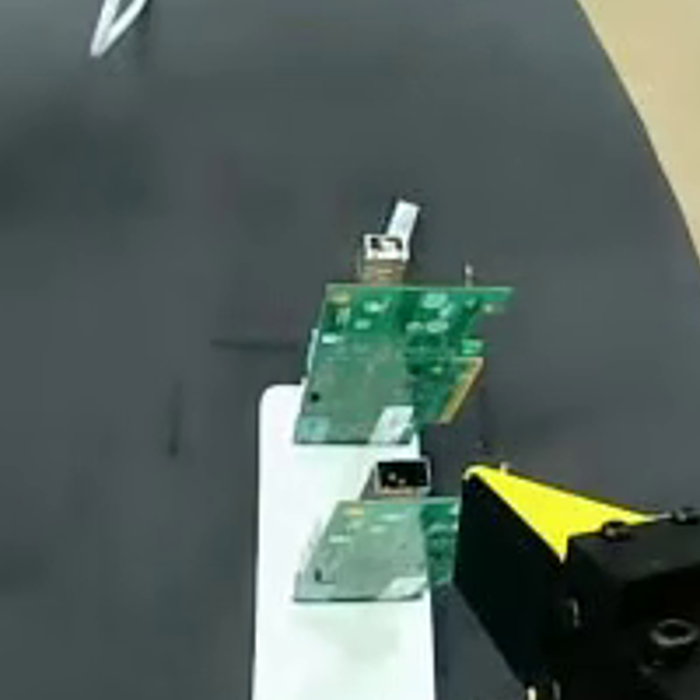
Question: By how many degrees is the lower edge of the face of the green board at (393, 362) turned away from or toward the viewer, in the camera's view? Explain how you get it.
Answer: Normal (right, down, forward): (0.06, 0.84, -0.54)
Result: away by 58 deg

